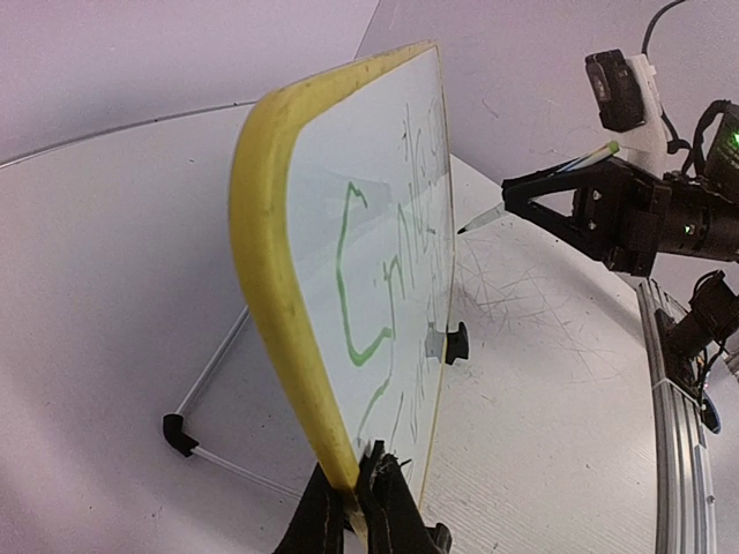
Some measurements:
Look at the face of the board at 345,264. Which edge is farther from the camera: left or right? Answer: the right edge
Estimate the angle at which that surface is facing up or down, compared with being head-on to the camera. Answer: 0 deg
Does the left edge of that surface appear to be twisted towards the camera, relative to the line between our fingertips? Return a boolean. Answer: true
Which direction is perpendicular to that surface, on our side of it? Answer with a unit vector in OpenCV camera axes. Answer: [0.96, 0.01, -0.28]
